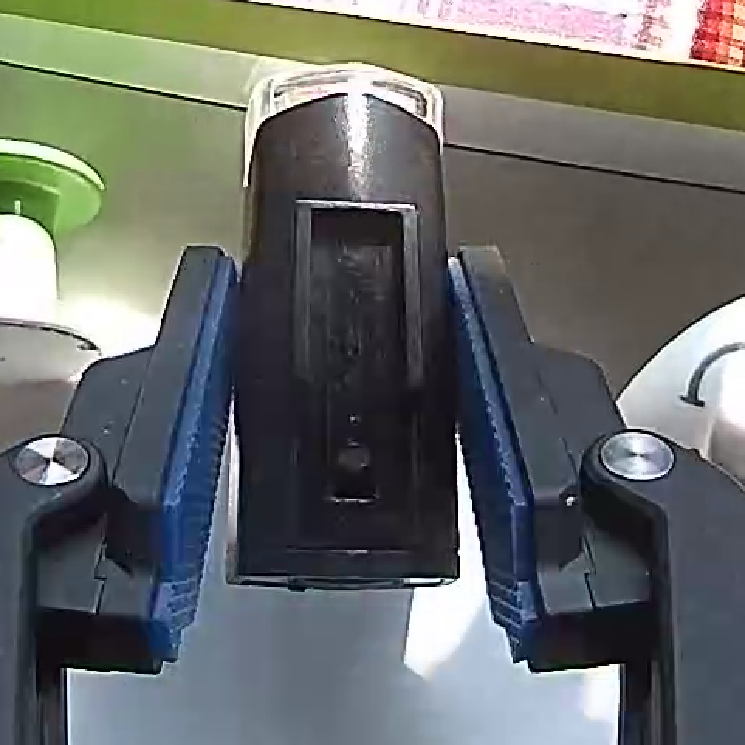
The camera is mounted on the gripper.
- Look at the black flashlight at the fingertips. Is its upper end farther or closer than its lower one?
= Farther.
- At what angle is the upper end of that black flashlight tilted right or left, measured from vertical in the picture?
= Left by 4 degrees.
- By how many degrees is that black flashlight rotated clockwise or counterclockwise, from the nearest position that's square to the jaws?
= Counterclockwise by 5 degrees.
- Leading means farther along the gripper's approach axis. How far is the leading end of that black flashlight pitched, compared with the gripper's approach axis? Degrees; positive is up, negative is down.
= 46
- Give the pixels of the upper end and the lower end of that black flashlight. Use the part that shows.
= (331, 71) and (365, 589)
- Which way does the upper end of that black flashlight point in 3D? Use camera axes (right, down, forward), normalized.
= x=-0.07, y=-0.99, z=0.15
